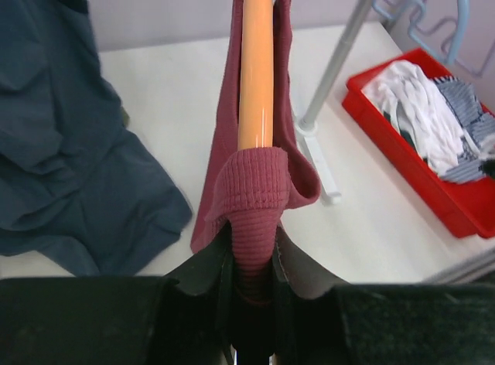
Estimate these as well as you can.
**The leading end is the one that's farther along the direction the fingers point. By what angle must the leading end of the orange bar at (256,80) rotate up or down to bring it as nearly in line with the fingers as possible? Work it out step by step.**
Ends: upper (259,0); lower (254,149)
Axis, lower to upper (right, down, forward): (0.03, -0.98, 0.19)
Fingers: (0.02, -0.76, 0.65)
Result: turn it down by 30°

